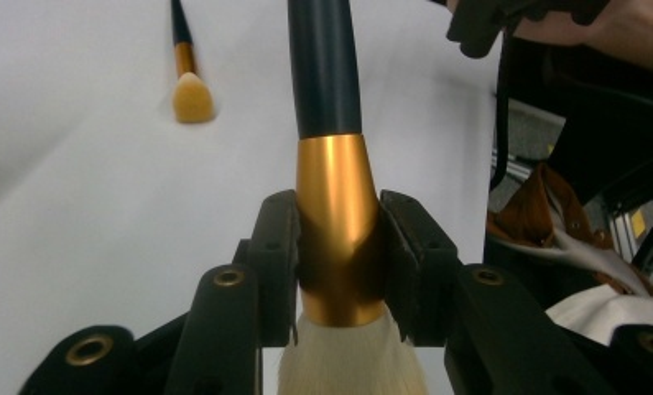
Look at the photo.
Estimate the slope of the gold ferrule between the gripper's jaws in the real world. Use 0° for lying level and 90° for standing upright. 34 degrees
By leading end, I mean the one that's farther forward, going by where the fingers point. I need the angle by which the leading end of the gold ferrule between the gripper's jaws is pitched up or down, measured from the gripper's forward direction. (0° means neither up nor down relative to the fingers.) 74 degrees up
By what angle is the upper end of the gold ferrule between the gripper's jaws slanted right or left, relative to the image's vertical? 3 degrees left
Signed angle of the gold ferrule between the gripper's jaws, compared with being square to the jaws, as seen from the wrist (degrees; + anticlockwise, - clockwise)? 3
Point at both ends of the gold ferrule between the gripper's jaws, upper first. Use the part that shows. (335, 136) and (344, 326)
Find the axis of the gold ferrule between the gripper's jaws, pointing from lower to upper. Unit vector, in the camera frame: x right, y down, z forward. x=-0.05, y=-1.00, z=-0.03
